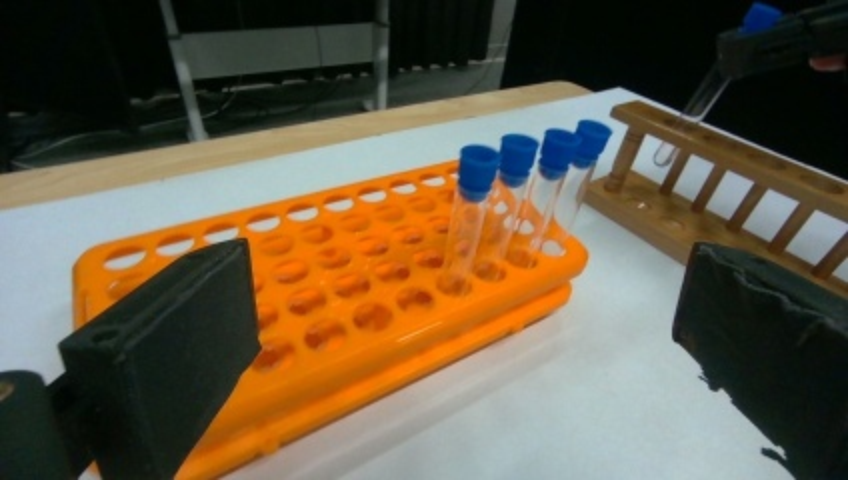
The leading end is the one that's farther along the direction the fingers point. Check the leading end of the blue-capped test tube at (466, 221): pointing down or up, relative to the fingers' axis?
Down.
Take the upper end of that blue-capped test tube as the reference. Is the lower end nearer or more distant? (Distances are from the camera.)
More distant.
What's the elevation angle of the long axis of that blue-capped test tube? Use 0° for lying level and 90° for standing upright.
85°.
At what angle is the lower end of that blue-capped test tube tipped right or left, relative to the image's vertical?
12° left.
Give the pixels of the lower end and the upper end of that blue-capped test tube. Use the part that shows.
(450, 294) and (482, 146)
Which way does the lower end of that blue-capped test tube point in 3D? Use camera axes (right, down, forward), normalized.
x=-0.09, y=0.71, z=0.70
